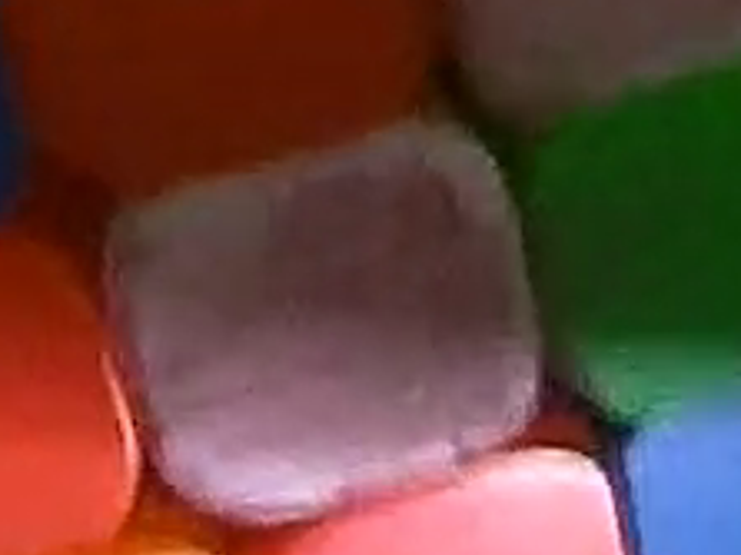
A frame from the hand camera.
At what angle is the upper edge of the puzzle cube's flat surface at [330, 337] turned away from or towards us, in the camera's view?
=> 26 degrees towards
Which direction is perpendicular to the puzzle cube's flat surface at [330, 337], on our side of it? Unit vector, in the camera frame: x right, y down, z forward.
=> (0.16, 0.41, -0.90)
